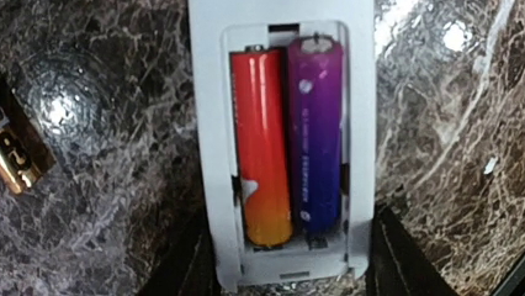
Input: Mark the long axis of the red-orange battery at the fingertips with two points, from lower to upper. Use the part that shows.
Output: column 269, row 246 and column 255, row 47
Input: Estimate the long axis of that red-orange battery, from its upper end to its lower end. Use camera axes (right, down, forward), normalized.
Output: (0.06, 0.92, 0.39)
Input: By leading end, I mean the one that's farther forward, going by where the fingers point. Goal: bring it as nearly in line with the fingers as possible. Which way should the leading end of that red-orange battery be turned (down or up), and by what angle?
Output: Turn it 70° down.
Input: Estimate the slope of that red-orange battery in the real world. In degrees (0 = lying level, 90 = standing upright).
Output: 3°.
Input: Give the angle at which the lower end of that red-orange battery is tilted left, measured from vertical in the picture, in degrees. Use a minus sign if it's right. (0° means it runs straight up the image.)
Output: -4
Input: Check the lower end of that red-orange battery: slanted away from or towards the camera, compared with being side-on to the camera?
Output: Away.
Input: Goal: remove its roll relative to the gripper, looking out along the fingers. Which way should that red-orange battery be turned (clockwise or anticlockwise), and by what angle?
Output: Turn it 2° clockwise.
